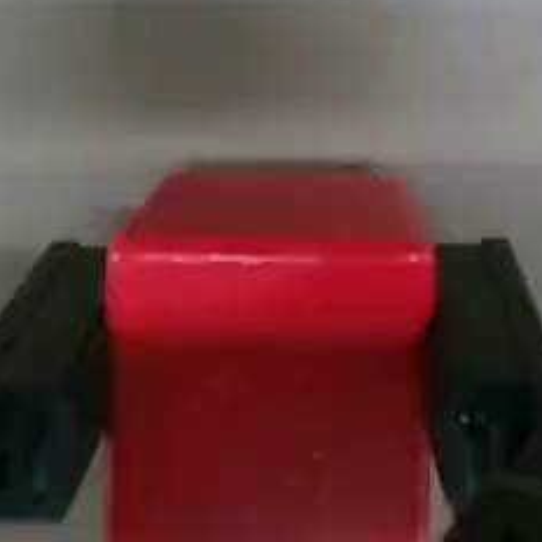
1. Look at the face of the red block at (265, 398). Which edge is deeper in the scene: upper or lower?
the lower edge
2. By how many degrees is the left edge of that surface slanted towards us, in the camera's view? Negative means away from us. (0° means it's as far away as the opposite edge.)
-3
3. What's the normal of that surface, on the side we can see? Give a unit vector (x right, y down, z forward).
x=-0.04, y=0.38, z=-0.92
